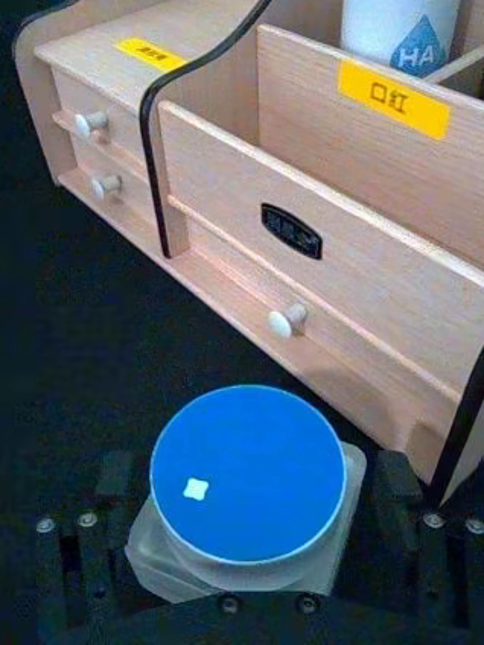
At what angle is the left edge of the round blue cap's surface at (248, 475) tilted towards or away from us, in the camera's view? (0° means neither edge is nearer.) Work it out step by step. Normal (right, down, forward): (-0.04, -0.66, -0.75)
Result: 2° away from us
